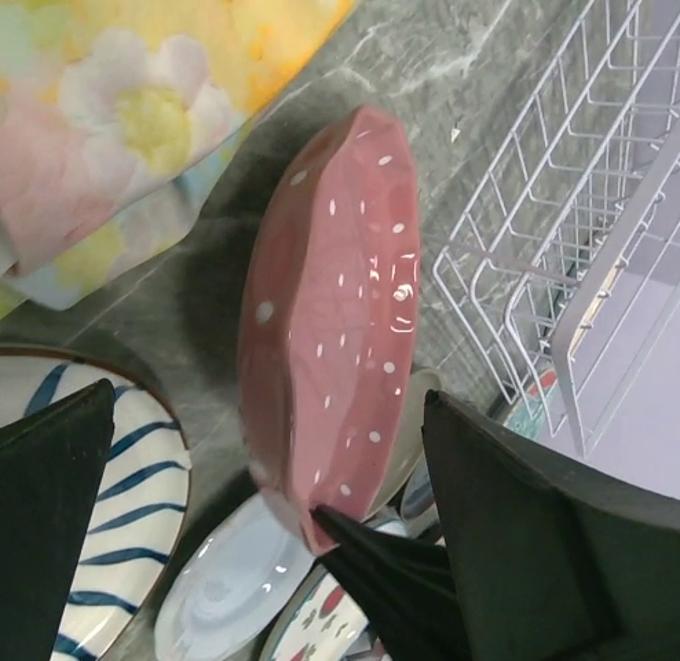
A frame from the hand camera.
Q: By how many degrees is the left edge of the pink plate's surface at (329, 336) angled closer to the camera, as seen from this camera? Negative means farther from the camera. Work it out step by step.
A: Normal (right, down, forward): (0.94, 0.13, -0.30)
Result: 71
